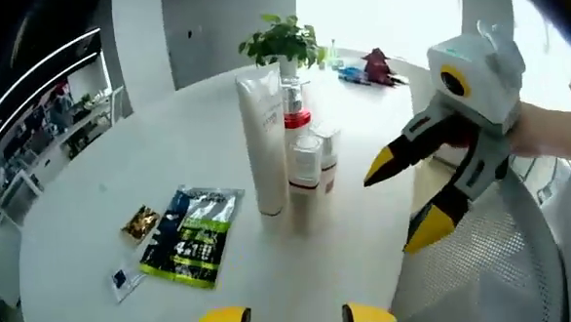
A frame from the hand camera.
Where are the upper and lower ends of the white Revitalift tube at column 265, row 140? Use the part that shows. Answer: column 256, row 66 and column 275, row 215
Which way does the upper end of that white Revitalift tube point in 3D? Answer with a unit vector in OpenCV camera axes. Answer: x=-0.06, y=-0.83, z=-0.55
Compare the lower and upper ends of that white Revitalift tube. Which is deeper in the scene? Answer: Lower.
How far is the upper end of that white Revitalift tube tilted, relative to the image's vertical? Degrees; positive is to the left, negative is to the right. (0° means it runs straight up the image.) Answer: 7
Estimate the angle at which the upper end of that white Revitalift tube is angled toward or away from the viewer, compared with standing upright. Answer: 1 degree away.
